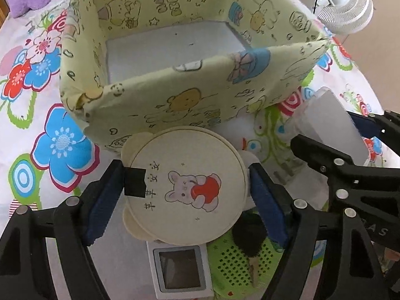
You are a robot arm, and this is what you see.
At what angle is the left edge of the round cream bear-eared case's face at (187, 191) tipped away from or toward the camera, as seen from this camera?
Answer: 1° toward
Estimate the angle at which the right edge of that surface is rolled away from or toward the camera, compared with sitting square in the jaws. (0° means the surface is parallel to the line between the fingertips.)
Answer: 1° toward
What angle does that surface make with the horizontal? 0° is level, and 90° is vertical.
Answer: 9°
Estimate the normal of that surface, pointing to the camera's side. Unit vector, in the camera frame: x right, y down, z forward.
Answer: [0.08, -0.13, -0.99]
